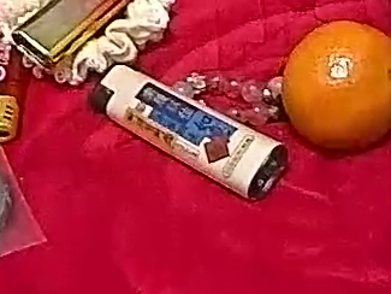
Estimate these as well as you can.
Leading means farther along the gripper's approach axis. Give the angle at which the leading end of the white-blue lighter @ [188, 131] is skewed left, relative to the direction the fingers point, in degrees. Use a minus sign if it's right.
40
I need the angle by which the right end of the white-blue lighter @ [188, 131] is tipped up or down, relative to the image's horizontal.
30 degrees down
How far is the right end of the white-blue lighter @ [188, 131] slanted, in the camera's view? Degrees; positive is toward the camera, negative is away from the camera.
40
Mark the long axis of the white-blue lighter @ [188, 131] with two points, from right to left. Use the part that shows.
[278, 181] and [98, 79]
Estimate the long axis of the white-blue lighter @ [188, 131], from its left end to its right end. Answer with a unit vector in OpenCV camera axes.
[0.67, 0.40, -0.62]
